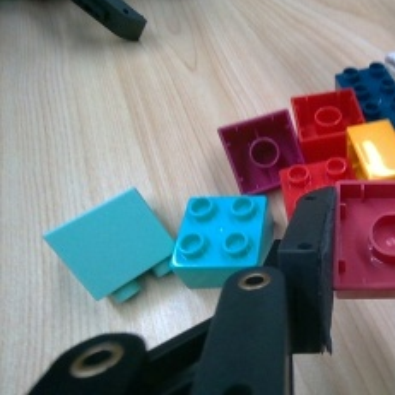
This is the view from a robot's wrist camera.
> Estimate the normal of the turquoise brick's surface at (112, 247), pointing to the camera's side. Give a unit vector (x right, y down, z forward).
x=0.04, y=-0.03, z=-1.00
